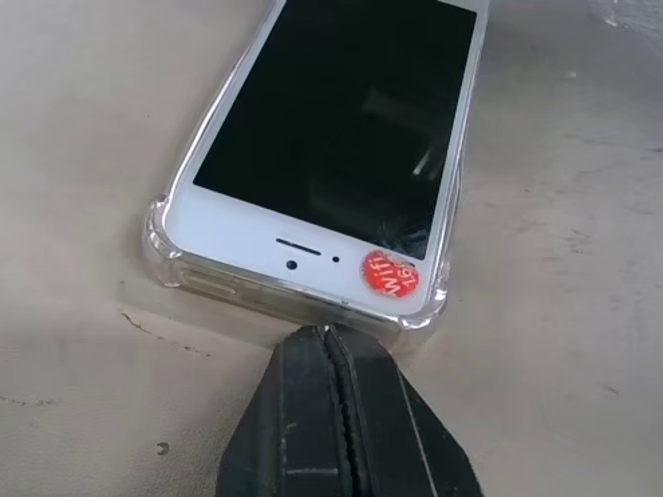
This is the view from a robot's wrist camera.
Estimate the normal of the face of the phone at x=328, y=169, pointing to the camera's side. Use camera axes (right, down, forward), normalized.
[0.21, -0.57, -0.80]

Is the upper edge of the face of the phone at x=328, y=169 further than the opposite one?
Yes.

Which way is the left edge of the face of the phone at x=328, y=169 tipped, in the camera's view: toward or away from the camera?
Toward the camera.

